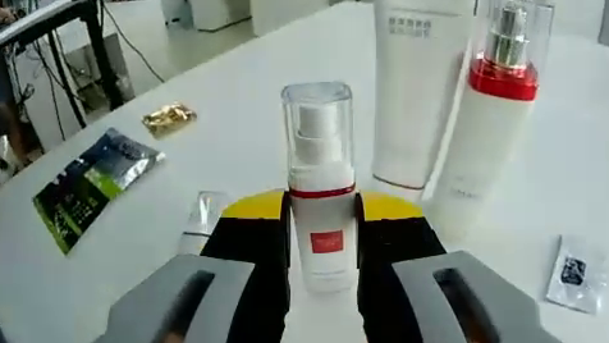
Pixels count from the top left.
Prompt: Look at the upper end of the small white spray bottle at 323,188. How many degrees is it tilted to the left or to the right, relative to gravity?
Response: 2 degrees left

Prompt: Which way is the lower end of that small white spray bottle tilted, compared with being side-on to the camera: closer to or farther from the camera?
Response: farther

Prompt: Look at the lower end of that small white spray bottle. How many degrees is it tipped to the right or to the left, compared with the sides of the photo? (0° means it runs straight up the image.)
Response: 5 degrees right

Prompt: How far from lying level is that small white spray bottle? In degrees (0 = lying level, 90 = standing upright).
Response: 74 degrees

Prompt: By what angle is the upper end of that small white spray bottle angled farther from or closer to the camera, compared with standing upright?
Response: 16 degrees farther

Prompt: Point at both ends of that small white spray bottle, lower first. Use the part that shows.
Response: 333,292 and 314,82

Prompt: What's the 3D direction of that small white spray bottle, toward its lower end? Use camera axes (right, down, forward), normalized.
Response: (0.10, 0.87, 0.48)

